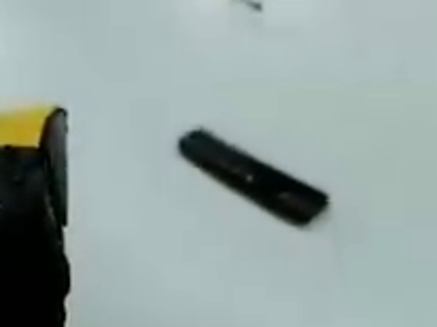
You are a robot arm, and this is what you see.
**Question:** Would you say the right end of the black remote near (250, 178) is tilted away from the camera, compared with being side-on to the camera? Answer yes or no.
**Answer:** no

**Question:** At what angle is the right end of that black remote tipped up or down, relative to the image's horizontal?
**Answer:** down by 29 deg

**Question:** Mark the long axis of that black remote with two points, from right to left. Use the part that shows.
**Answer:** (321, 213) and (182, 138)

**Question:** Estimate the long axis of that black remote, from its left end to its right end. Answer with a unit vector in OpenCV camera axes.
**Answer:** x=0.70, y=0.43, z=-0.56

